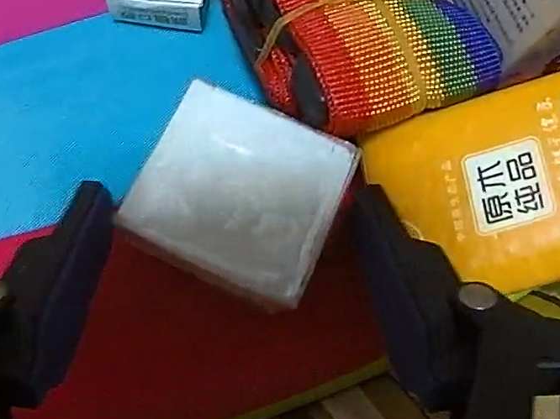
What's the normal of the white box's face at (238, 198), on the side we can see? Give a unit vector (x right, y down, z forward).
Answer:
[0.14, -0.26, -0.96]
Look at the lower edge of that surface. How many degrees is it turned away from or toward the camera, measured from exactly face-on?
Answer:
Toward by 16 degrees.
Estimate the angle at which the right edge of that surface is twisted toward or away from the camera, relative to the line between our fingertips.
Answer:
Away by 2 degrees.
